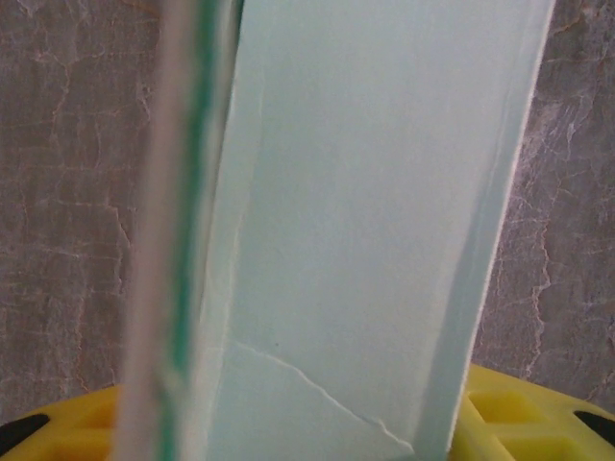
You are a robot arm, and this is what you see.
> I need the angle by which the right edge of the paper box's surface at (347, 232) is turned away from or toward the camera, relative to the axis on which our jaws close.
0°
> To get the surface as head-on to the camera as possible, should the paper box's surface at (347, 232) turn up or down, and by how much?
turn it 2° up
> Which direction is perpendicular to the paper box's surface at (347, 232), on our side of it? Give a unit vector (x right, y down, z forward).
(-0.01, 0.03, -1.00)
